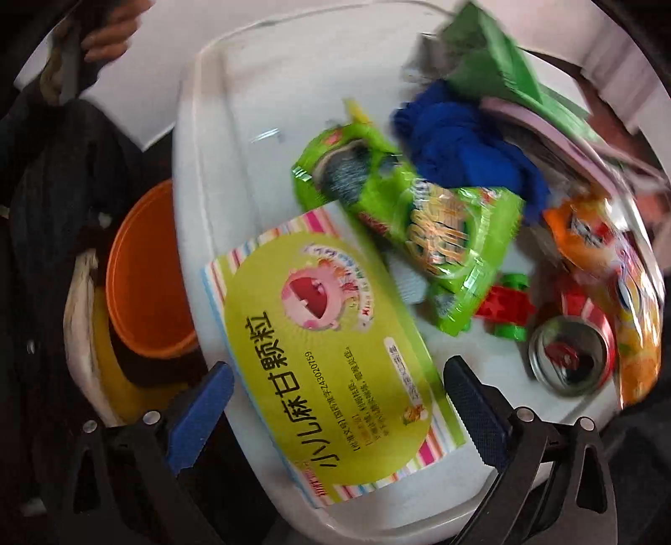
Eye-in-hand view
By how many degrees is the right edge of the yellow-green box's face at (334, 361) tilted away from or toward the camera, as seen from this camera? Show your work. Normal (right, down, forward): [-0.06, -0.23, -0.97]
Result: toward by 4°
